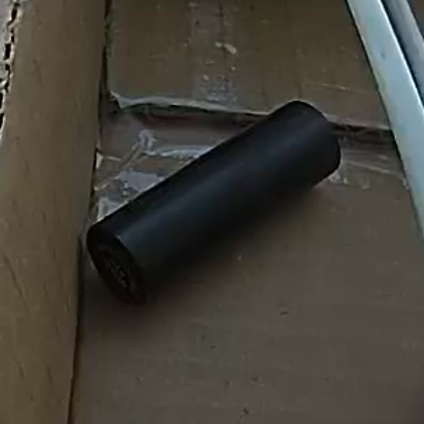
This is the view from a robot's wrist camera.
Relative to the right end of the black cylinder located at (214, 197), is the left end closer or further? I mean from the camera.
closer
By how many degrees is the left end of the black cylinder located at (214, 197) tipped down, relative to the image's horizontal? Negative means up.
34
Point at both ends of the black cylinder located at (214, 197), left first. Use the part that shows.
(99, 275) and (328, 120)
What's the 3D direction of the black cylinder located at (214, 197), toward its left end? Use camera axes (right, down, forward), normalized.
x=-0.71, y=0.49, z=-0.52
